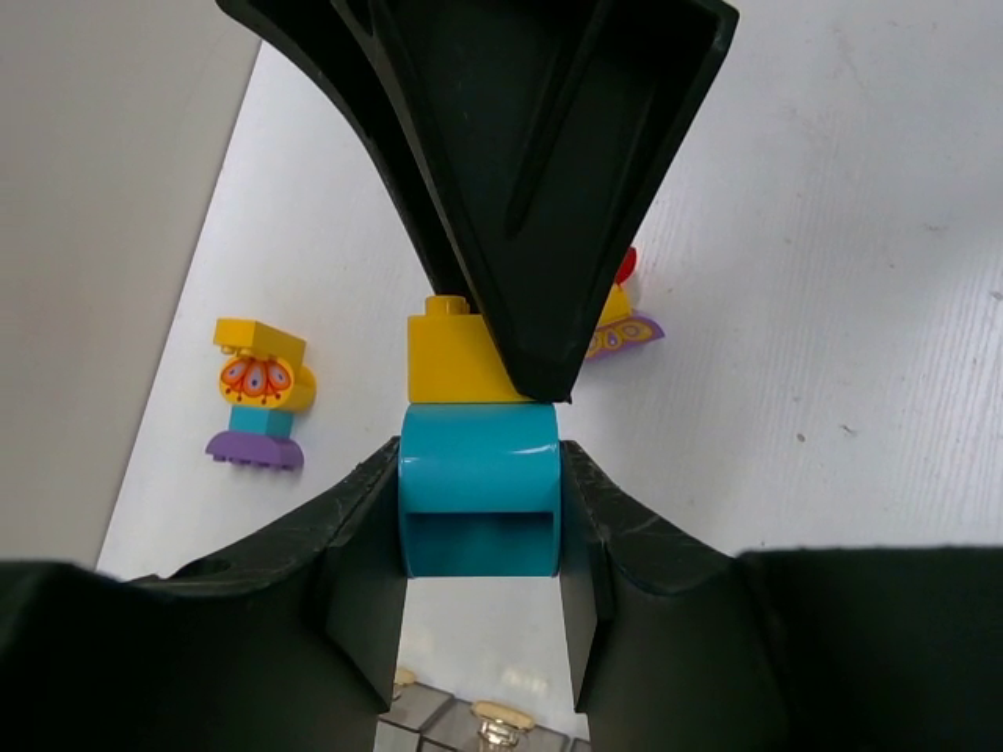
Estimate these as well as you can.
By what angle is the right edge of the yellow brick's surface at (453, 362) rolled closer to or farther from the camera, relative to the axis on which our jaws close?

0 deg

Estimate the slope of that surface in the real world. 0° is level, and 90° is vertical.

17 deg

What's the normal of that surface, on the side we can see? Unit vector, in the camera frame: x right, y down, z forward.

[-0.01, 0.01, -1.00]

